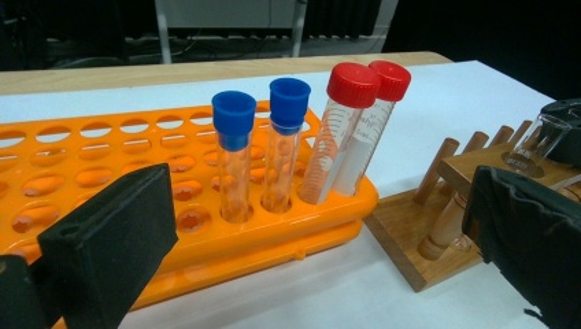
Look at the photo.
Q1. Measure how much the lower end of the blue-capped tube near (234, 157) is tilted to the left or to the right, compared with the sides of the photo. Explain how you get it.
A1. Ends: lower (235, 223); upper (233, 91)
Result: 1 degree to the right

